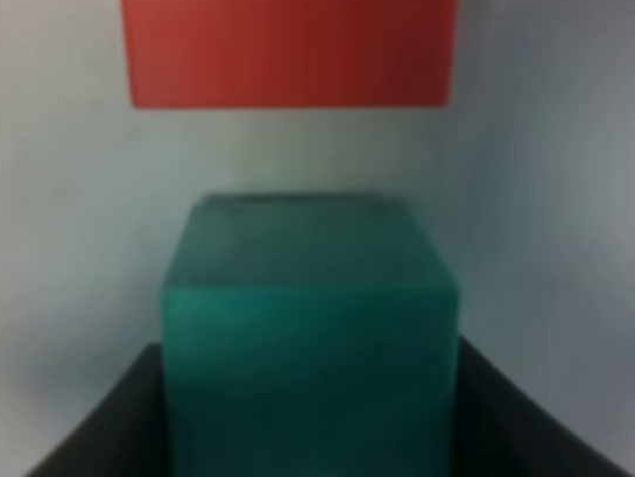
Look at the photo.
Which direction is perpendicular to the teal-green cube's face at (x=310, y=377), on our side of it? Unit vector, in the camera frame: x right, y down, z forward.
(0.06, 0.31, -0.95)
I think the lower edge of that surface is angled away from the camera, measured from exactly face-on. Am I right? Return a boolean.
true
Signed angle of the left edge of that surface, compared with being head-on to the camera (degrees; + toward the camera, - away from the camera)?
3
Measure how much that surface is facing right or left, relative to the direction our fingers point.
2° left
